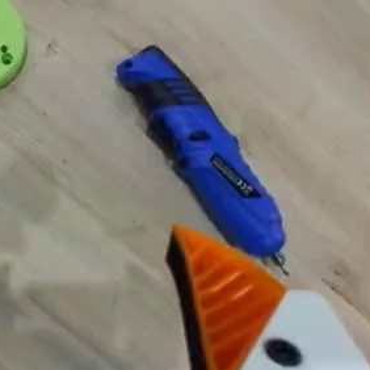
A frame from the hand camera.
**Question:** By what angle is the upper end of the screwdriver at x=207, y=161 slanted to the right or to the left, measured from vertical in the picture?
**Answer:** left by 34 degrees

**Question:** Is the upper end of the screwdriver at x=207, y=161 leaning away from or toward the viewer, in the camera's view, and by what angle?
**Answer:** 0 degrees

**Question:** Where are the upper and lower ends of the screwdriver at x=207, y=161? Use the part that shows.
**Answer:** x=134, y=51 and x=283, y=275

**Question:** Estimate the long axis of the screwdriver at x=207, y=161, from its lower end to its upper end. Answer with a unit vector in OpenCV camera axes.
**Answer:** x=-0.54, y=-0.84, z=-0.01

